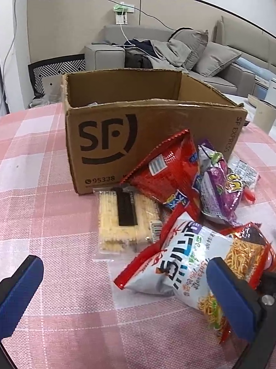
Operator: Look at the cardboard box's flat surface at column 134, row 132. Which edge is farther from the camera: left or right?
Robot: right
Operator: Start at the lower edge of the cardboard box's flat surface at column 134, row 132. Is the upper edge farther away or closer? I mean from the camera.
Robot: closer
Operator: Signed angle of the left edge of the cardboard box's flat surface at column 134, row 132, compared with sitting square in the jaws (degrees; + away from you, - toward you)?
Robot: -15
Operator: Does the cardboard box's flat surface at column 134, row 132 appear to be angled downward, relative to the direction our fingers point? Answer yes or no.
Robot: yes
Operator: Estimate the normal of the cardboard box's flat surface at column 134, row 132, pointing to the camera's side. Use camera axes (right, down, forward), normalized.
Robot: (0.30, 0.69, -0.66)
